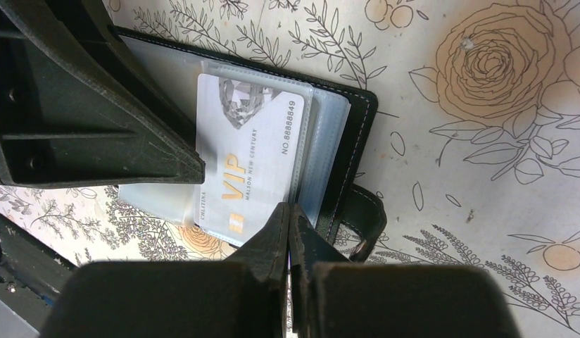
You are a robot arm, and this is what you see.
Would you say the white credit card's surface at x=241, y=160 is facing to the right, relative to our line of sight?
No.
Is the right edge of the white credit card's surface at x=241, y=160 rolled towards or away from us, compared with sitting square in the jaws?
Towards.
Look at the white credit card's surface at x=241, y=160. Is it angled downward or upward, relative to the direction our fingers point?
Up.
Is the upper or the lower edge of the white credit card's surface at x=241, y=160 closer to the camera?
Upper.
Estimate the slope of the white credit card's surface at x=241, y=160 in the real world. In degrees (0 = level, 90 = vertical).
5°.
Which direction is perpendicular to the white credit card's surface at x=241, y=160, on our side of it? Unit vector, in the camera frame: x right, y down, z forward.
x=-0.35, y=0.30, z=-0.89
